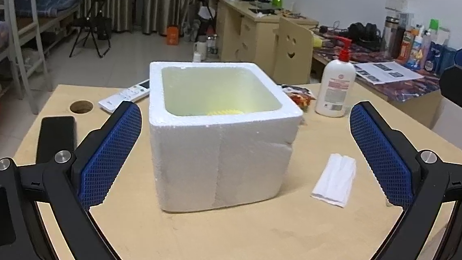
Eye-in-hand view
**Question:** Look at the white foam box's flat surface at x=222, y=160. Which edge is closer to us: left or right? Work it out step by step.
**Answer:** Normal (right, down, forward): x=0.29, y=0.59, z=-0.75
Result: Left.

